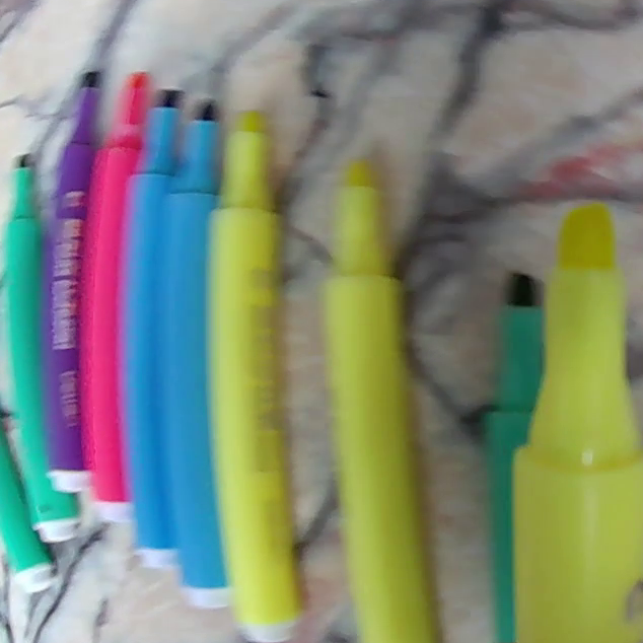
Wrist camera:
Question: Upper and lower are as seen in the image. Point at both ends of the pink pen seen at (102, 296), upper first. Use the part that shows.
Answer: (131, 71) and (110, 521)

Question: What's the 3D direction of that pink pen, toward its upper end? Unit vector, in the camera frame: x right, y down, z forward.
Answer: x=0.00, y=-0.99, z=0.11

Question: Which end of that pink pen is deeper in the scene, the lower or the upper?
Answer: upper

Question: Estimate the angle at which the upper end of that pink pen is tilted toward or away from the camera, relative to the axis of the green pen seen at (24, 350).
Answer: 10° toward

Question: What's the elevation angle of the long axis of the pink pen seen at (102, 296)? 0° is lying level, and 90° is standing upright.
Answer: 1°

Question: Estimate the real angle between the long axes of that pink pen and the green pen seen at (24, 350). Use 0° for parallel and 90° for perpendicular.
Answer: 11°

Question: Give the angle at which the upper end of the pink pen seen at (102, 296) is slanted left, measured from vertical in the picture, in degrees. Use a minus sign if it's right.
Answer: -3

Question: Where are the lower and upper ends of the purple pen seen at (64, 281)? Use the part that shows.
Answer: (68, 492) and (94, 72)

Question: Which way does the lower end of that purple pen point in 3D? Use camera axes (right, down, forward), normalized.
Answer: x=0.01, y=0.99, z=-0.13

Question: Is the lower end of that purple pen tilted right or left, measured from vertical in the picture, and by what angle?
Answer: 3° left

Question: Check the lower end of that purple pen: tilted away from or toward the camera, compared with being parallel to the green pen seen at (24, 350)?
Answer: away

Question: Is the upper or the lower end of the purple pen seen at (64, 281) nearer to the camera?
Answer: lower

